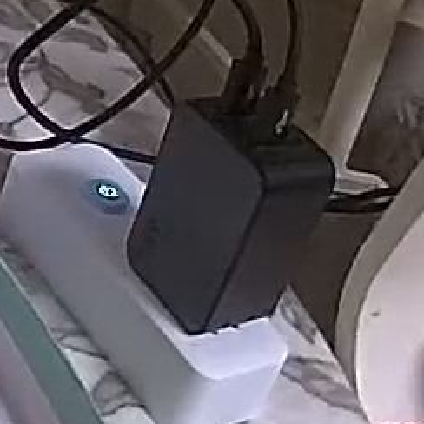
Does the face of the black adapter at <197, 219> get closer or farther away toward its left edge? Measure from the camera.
farther away

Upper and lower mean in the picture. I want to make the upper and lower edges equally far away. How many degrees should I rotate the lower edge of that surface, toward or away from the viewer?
turn it toward the viewer by 13 degrees

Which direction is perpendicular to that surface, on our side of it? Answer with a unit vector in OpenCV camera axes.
[-0.66, 0.16, -0.73]

